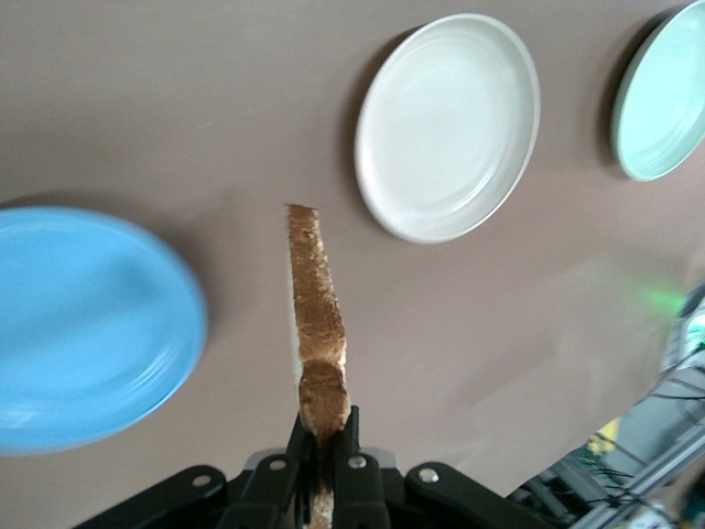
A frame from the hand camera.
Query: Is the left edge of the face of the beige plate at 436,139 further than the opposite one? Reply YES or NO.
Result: NO
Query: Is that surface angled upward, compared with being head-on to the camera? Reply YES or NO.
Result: NO
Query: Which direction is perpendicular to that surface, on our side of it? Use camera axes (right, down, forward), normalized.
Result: (0.45, 0.35, -0.82)
